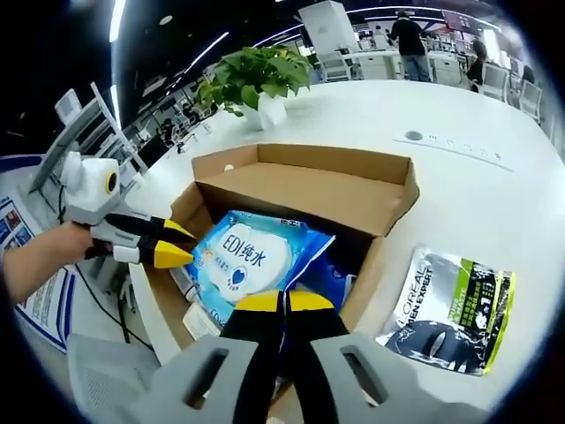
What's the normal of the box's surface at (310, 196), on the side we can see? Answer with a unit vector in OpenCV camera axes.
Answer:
(-0.05, -0.90, -0.42)
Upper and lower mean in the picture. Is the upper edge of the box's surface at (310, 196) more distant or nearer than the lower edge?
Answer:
more distant
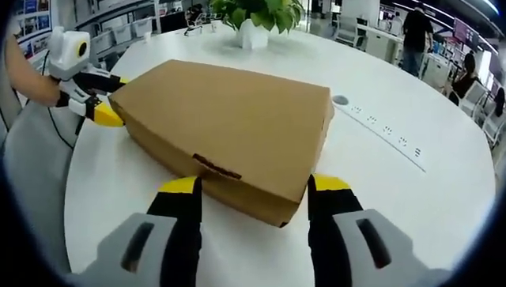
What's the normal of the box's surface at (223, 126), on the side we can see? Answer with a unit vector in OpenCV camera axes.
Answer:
(-0.04, -0.65, -0.76)
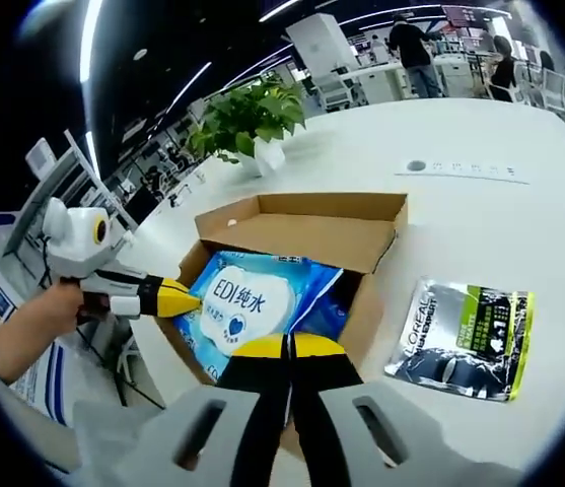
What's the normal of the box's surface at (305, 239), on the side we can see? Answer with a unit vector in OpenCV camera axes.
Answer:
(-0.16, -0.93, -0.34)
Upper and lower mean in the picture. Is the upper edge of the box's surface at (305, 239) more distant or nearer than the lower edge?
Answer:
more distant
